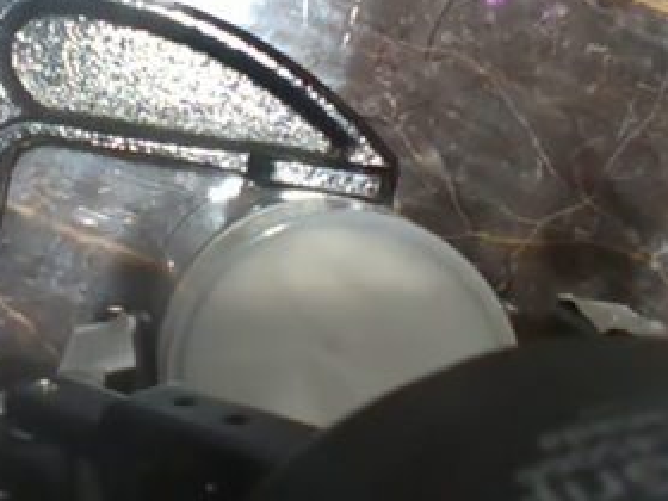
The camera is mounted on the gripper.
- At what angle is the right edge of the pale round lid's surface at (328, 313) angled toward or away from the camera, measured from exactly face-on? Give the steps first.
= Normal (right, down, forward): (0.21, 0.29, -0.93)
Result: 12° away
